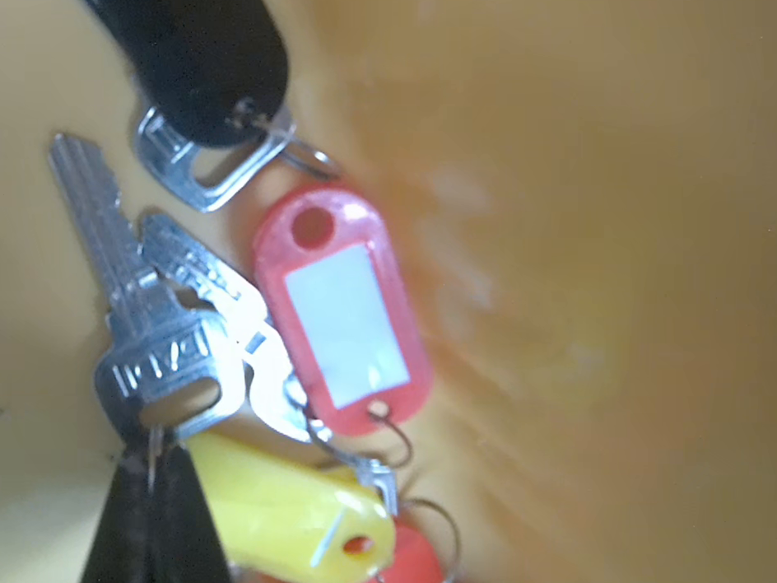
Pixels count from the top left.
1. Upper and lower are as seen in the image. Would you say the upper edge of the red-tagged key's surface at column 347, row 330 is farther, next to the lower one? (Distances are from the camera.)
No.
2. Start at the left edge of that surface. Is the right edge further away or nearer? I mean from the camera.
Further away.
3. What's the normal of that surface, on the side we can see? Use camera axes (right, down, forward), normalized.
[0.42, 0.41, -0.81]
